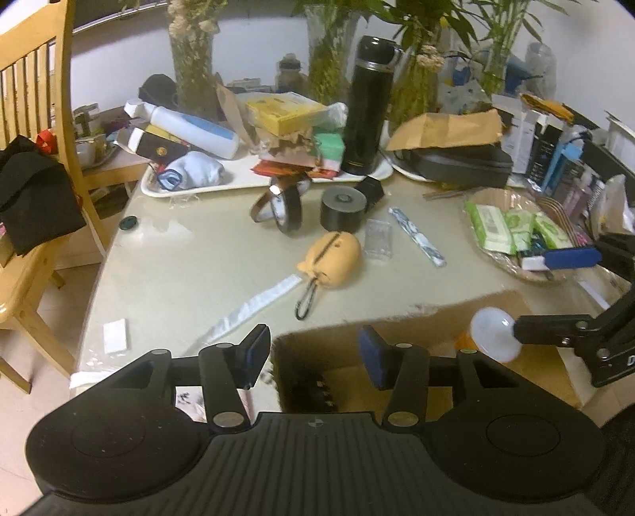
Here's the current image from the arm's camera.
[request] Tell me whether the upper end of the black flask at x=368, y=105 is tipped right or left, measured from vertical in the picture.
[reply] Right
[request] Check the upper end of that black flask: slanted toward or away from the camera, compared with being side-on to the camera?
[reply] Toward
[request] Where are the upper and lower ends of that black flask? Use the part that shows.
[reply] x=379, y=38 and x=355, y=174
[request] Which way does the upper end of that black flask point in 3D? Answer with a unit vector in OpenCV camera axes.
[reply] x=0.09, y=-0.68, z=-0.73
